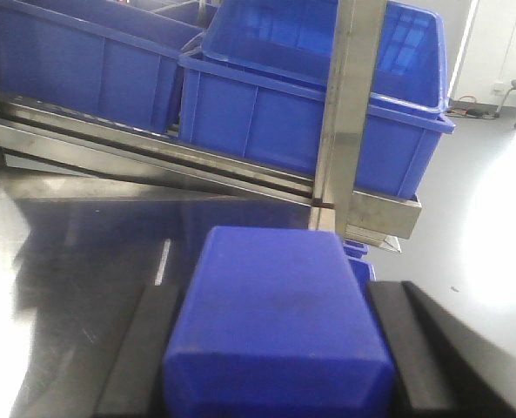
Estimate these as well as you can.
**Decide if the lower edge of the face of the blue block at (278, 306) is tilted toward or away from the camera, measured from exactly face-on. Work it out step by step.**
Normal (right, down, forward): [-0.01, -0.91, -0.42]
Result: Toward

